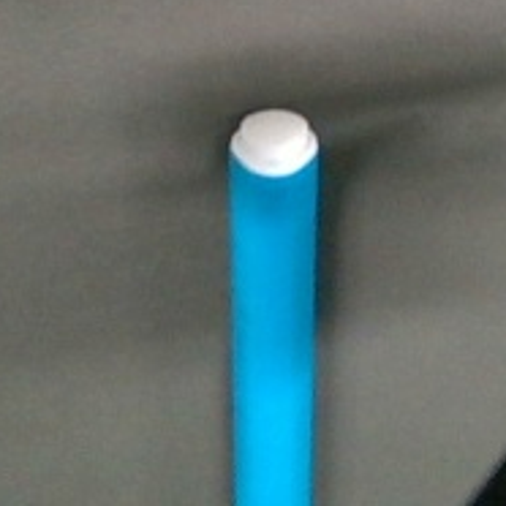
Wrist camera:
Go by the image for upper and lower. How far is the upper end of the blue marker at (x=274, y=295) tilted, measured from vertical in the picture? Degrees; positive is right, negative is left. 1
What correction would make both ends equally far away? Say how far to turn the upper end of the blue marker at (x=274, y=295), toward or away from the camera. turn it 47 degrees away from the camera
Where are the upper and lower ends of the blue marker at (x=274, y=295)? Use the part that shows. (x=277, y=110) and (x=271, y=504)
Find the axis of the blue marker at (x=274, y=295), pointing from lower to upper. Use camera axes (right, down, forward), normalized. [0.00, -0.73, -0.69]
